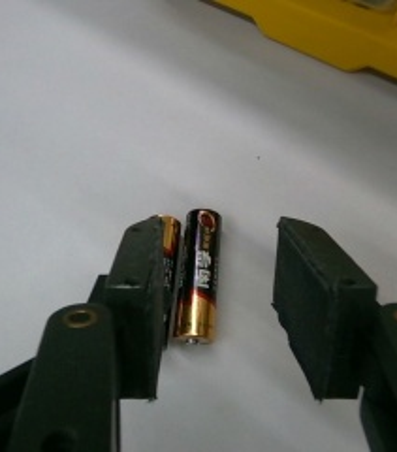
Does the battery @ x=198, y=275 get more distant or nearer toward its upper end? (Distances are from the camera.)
more distant
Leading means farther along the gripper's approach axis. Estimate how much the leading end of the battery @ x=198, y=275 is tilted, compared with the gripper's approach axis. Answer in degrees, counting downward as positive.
-48
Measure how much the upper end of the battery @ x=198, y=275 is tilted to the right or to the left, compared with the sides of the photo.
4° right
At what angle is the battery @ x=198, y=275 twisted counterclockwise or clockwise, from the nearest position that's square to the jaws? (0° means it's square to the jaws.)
6° CW
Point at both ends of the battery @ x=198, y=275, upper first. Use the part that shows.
x=203, y=209 and x=193, y=343
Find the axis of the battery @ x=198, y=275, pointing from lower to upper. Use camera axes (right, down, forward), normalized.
[0.07, -0.91, 0.41]
